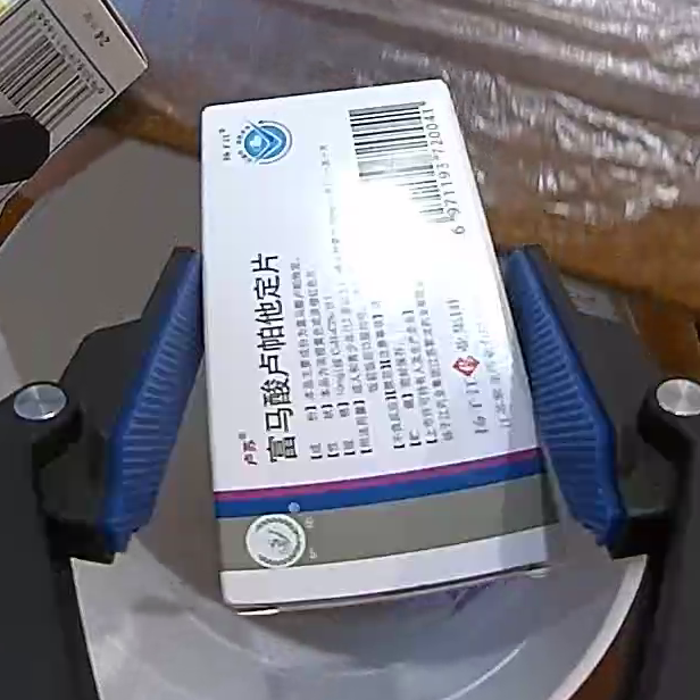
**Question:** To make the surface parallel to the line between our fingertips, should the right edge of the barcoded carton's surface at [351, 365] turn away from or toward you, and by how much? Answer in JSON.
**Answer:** {"turn": "away", "degrees": 1}

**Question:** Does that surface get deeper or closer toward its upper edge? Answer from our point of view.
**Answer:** Deeper.

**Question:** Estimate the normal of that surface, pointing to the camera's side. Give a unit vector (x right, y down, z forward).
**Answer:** [-0.03, -0.30, -0.95]

